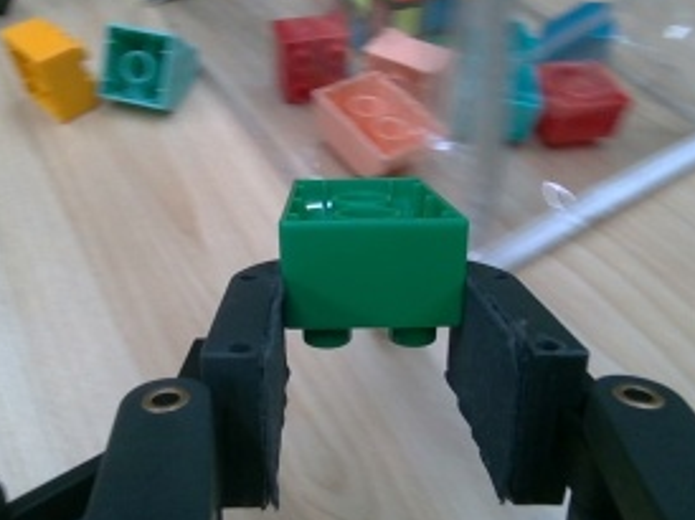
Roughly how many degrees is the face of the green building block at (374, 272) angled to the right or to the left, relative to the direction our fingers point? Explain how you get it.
Normal (right, down, forward): x=0.04, y=0.25, z=-0.97
Fingers: x=-0.04, y=-0.30, z=0.95
Result: 0 degrees
